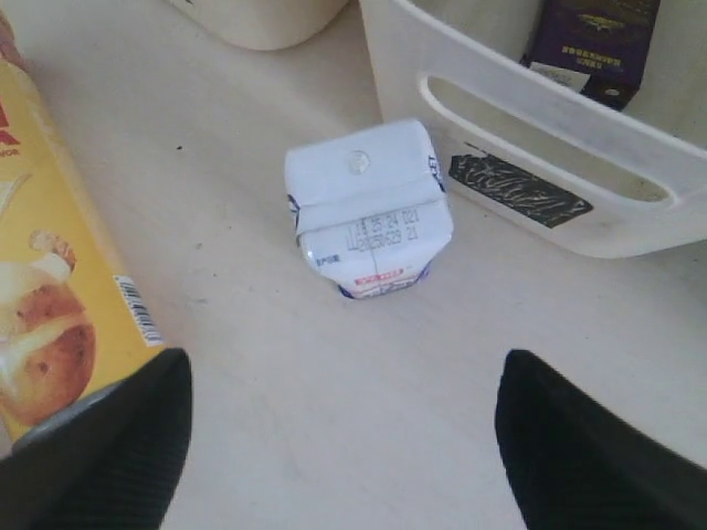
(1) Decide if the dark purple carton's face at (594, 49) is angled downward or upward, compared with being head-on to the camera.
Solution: upward
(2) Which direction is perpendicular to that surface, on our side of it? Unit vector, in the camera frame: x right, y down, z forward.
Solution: x=-0.12, y=-0.12, z=-0.99
